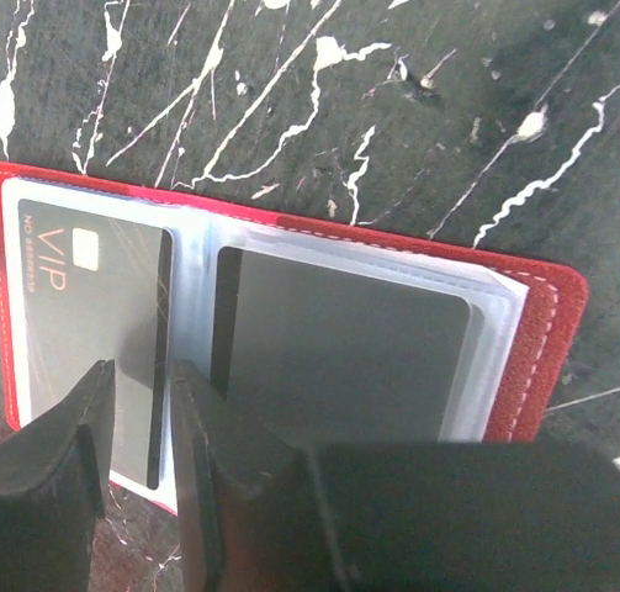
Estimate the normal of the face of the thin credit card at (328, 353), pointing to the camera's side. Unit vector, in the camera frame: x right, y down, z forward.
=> [-0.34, 0.28, -0.90]
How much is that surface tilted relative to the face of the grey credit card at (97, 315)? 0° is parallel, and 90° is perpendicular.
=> 2 degrees
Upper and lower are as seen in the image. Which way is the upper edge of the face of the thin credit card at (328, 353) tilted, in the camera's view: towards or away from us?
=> Towards
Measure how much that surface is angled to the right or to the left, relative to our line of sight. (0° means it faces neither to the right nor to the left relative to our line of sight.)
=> 20 degrees left
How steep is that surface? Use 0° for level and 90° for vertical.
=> 1 degree
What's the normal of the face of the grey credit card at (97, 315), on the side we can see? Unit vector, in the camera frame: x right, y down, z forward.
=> [-0.32, 0.30, -0.90]
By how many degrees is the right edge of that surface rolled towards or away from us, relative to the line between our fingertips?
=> 35 degrees towards
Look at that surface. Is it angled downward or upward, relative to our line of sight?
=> Down
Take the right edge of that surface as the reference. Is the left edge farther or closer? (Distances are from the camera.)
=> Farther
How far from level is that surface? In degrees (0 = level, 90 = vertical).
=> 2 degrees
